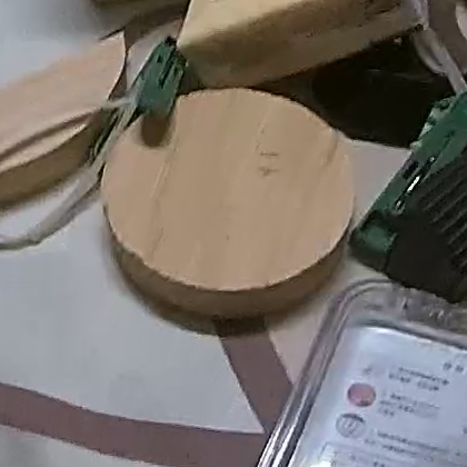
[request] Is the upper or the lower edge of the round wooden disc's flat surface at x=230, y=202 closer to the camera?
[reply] the lower edge
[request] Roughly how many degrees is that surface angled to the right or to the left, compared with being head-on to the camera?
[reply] 0 degrees
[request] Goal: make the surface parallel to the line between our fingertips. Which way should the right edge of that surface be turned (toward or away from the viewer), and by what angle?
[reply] 0 degrees
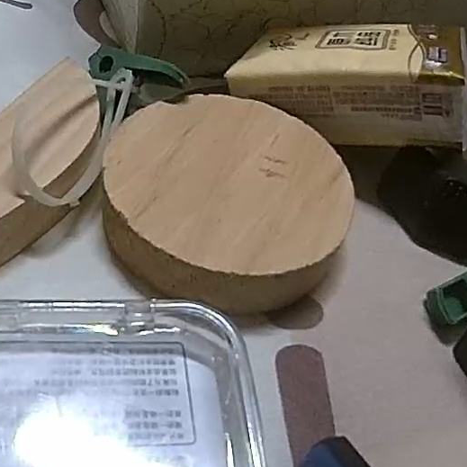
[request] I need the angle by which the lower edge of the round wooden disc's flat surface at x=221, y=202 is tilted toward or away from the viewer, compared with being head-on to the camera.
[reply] 45 degrees toward the viewer
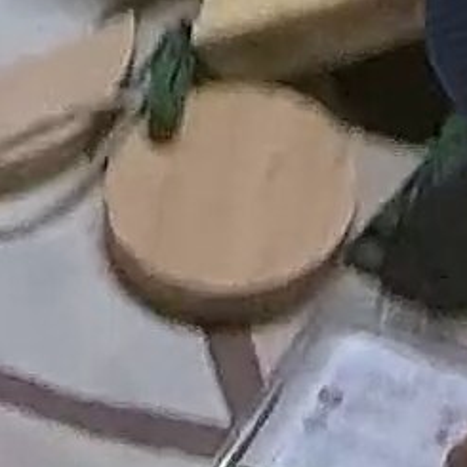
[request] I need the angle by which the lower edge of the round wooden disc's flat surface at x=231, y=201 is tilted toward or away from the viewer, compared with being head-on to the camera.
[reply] 32 degrees toward the viewer
